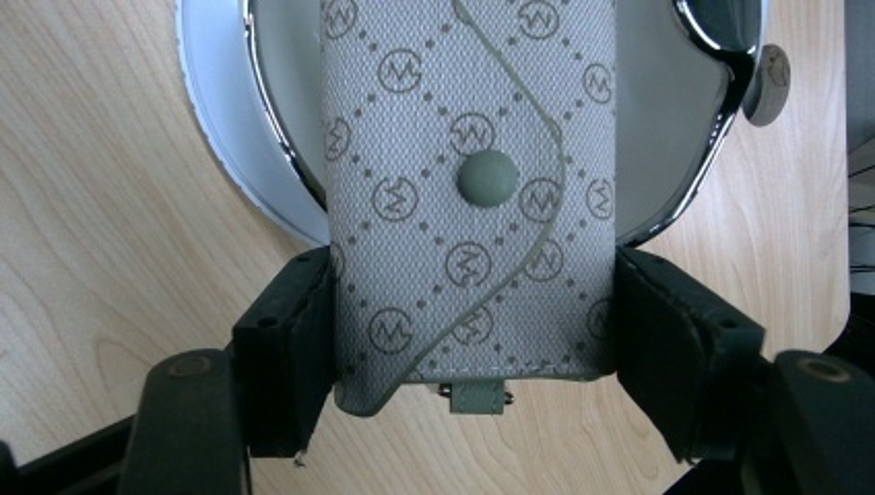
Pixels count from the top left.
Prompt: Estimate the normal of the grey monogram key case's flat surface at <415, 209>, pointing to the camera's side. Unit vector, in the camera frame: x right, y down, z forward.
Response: x=0.05, y=0.08, z=-1.00

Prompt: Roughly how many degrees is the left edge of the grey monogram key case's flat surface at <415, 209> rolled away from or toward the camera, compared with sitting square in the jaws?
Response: 2 degrees toward

